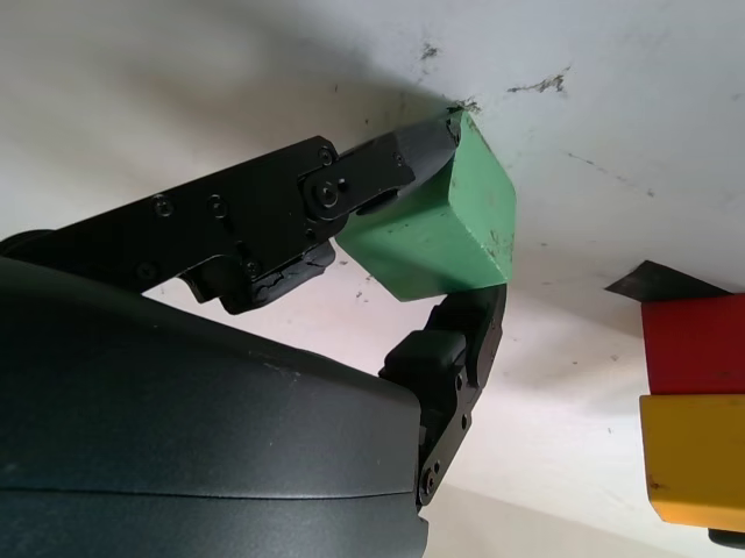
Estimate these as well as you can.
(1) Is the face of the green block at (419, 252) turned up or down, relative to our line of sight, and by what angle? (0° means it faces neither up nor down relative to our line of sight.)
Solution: 50° down
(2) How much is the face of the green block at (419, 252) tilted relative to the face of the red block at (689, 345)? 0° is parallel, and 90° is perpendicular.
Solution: 88°
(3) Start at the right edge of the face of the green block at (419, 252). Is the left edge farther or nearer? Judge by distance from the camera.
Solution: farther
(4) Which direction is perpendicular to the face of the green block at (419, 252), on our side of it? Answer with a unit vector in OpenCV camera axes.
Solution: [-0.25, 0.78, -0.57]
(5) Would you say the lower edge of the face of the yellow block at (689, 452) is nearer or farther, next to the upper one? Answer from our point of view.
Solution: nearer
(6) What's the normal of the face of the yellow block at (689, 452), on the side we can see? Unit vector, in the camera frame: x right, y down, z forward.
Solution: [-0.56, -0.50, -0.67]
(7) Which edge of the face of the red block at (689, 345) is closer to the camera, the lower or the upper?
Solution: the lower edge
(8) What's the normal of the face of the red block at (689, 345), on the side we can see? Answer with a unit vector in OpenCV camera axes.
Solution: [-0.53, -0.58, -0.62]
